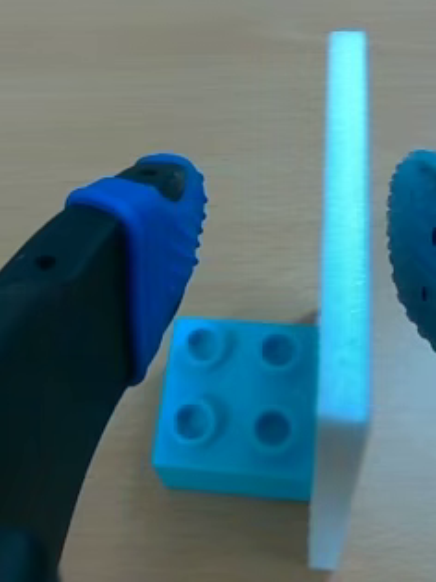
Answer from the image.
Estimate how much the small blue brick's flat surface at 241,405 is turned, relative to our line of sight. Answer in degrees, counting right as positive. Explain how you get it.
Normal (right, down, forward): (-0.12, -0.38, -0.92)
Result: -5
